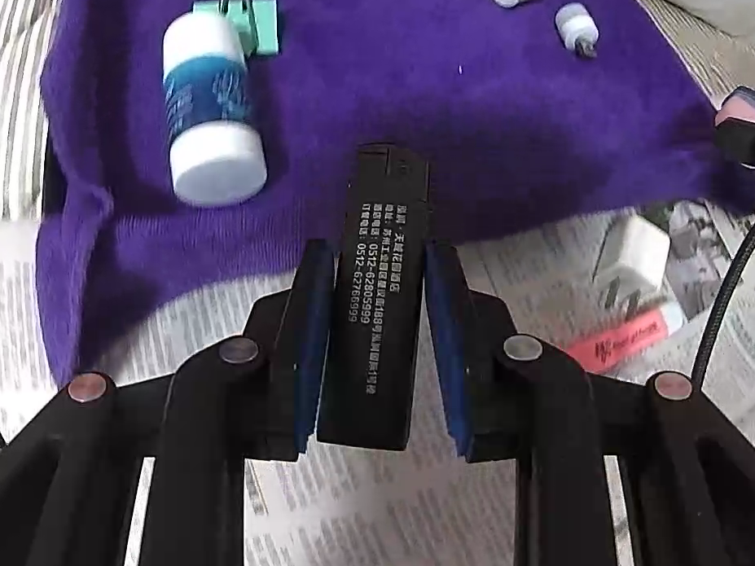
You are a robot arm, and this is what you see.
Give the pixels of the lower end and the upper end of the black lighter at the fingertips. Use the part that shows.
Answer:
<358, 448> and <398, 147>
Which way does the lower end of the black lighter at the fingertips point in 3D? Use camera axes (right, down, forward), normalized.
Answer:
(-0.13, 0.97, -0.22)
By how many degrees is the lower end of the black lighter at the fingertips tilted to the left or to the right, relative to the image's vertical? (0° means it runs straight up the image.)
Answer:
8 deg left
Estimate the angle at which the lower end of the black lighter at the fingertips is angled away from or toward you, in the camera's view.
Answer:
12 deg toward
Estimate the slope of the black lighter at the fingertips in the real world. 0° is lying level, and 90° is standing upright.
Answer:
7 deg
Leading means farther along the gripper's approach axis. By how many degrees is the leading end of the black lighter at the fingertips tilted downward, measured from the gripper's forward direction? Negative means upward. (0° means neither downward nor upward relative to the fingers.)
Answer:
-44
